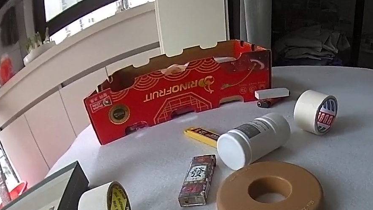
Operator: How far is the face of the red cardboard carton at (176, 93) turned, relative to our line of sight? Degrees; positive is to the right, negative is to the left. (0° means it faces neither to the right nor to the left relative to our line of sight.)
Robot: 2
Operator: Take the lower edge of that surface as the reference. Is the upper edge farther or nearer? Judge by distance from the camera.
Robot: Nearer
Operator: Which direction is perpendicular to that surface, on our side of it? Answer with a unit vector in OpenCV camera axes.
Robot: (0.07, 0.32, -0.95)
